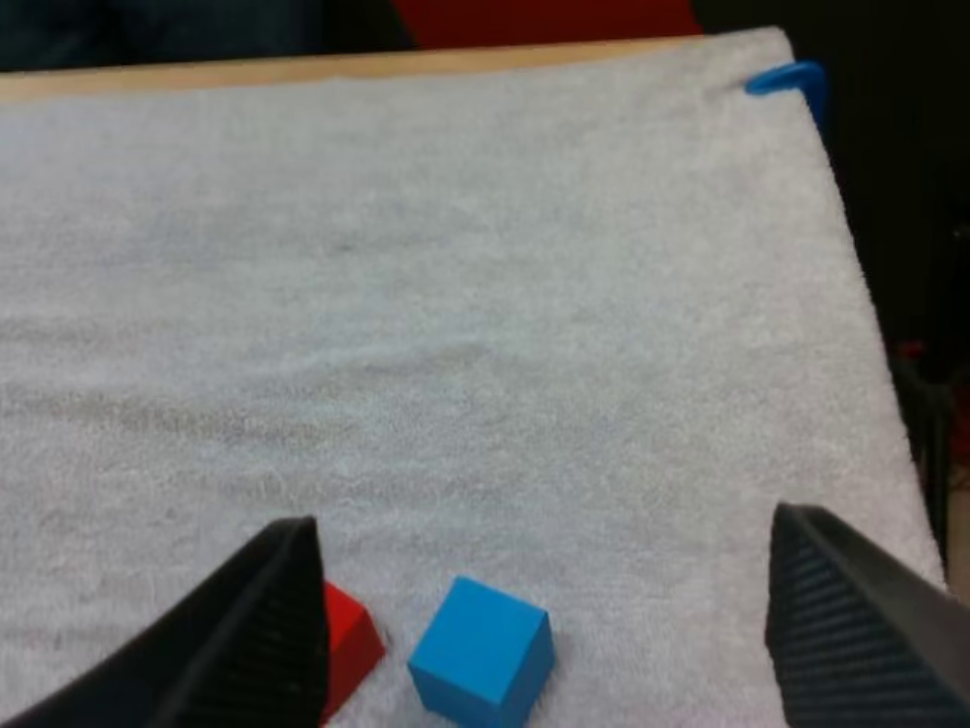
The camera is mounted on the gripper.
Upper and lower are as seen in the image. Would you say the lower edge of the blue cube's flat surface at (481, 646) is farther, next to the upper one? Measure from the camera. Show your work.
Normal (right, down, forward): x=-0.11, y=-0.67, z=-0.73
Result: No

